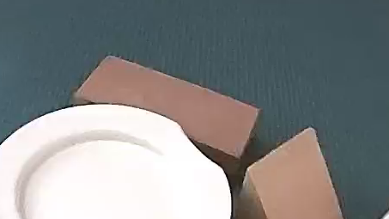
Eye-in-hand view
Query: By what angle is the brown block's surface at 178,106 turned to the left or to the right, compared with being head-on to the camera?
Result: Right by 10°.
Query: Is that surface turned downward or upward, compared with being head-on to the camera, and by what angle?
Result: Up by 48°.
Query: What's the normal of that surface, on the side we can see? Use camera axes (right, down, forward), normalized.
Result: [0.13, -0.74, -0.66]
